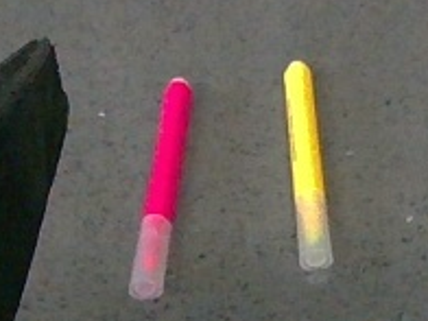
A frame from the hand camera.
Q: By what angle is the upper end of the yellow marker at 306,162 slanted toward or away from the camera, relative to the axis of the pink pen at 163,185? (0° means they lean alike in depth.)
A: 0°
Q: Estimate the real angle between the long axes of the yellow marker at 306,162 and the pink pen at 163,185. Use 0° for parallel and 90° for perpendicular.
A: 4°
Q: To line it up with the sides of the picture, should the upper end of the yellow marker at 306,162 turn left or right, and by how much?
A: Turn it 6° right
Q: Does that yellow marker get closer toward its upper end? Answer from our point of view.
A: No
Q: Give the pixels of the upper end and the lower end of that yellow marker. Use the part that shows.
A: 296,61 and 316,269
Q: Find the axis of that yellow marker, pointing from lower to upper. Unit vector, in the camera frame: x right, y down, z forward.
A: (0.00, -0.76, 0.65)
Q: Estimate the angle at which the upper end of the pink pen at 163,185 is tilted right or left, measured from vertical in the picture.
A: 9° right
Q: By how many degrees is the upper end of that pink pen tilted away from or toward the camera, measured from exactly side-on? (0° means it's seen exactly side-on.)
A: 39° away
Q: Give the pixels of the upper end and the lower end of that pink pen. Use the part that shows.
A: 180,79 and 145,300
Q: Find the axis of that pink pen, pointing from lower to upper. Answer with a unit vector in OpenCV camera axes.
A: (0.07, -0.76, 0.64)
